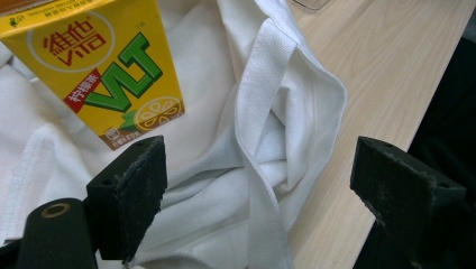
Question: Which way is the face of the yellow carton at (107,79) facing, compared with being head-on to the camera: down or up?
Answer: down

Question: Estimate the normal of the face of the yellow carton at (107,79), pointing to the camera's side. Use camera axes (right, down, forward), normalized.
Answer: [0.56, 0.75, -0.36]

